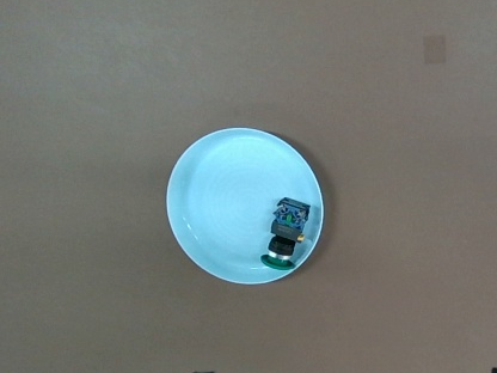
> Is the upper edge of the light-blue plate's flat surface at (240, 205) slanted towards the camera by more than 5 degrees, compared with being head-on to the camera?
yep
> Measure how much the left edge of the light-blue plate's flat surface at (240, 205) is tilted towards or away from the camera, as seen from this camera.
away from the camera by 20 degrees
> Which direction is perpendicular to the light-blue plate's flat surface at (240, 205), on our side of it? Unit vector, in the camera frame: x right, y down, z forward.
[-0.33, 0.18, -0.93]
